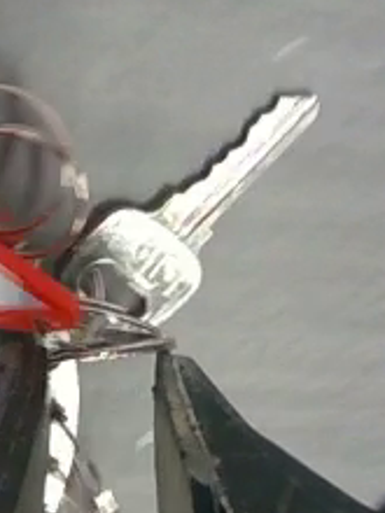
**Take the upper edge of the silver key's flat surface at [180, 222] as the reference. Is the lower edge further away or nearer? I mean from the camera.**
Further away

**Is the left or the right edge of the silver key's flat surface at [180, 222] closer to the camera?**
Left

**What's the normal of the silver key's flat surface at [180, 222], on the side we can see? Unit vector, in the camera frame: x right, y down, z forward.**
[0.42, 0.45, -0.79]

